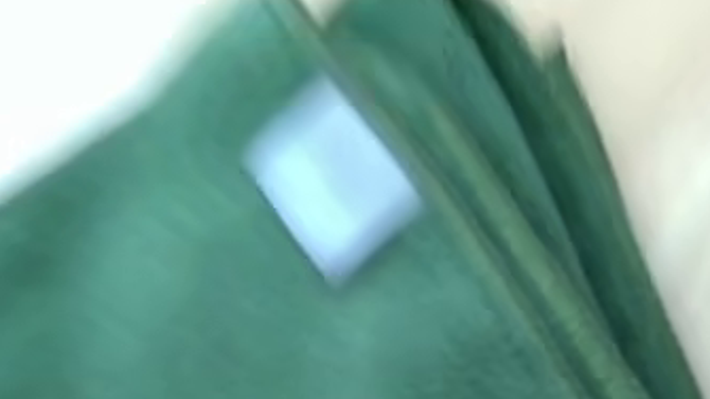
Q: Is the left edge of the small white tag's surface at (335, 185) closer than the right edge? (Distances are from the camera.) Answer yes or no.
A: No.
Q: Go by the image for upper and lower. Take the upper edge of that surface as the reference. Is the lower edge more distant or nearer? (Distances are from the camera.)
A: Nearer.
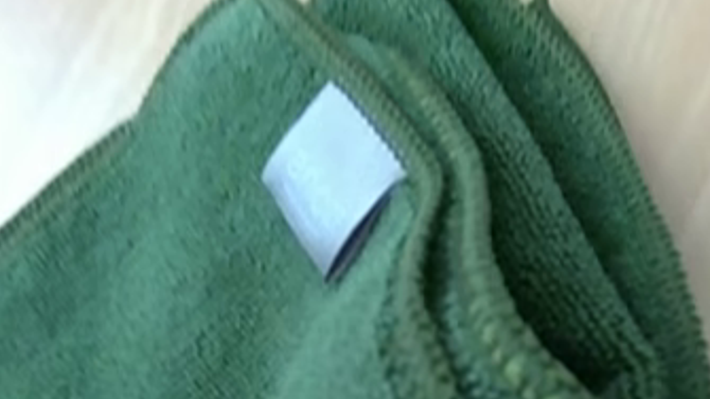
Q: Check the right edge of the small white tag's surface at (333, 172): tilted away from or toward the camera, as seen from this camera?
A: Toward.
